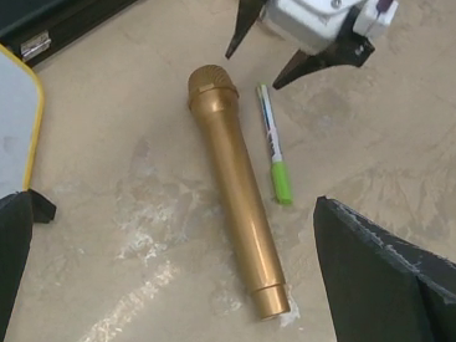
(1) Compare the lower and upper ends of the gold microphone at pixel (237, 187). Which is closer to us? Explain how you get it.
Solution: Ends: lower (275, 315); upper (202, 67)
Axis, upper to lower (right, down, forward): [0.26, 0.90, -0.36]
Result: the lower end
